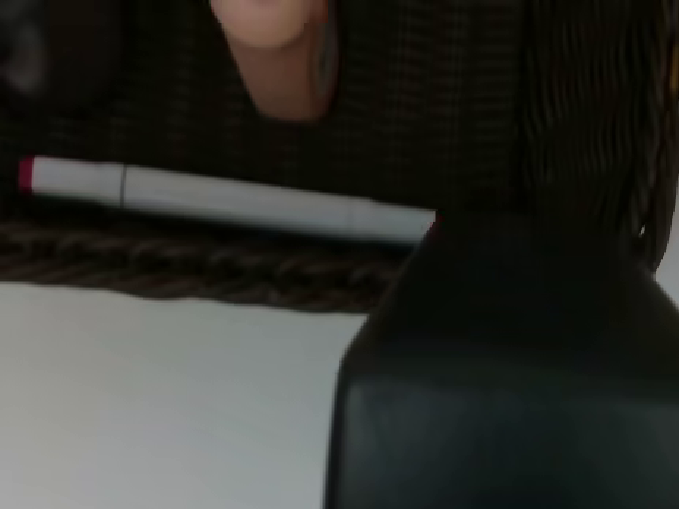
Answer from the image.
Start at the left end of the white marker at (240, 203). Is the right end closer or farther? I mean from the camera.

closer

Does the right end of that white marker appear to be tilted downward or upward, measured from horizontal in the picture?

down

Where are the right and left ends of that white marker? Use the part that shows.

(433, 232) and (19, 171)

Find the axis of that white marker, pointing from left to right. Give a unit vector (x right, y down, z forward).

[0.99, 0.13, -0.10]

